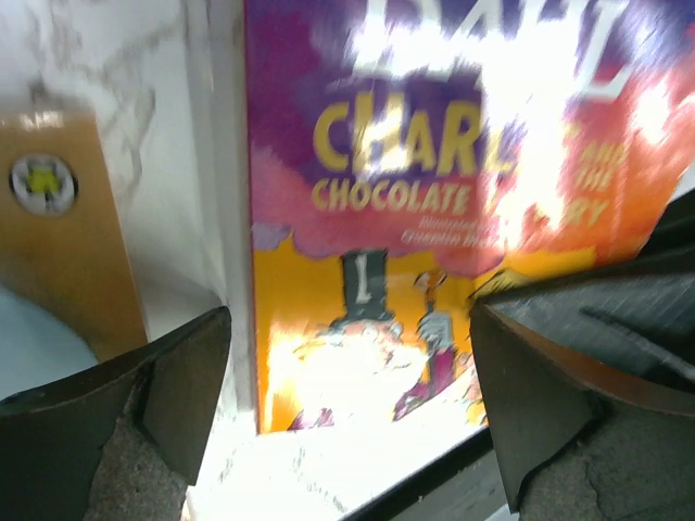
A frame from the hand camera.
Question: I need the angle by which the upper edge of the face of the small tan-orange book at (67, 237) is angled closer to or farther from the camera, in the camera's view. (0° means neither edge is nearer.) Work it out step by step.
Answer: Normal (right, down, forward): [0.47, 0.45, -0.76]
Result: 24° closer to the camera

